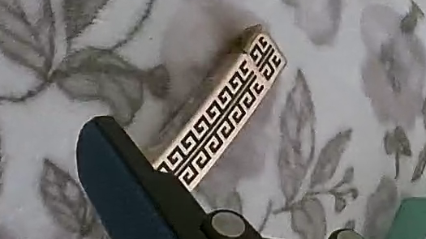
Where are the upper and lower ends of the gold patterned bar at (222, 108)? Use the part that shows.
(270, 34) and (168, 179)

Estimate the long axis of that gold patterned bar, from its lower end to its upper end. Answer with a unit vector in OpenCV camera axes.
(0.56, -0.73, 0.40)

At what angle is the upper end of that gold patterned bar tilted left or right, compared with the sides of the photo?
Right by 35 degrees.

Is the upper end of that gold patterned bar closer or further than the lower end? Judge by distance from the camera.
Further.

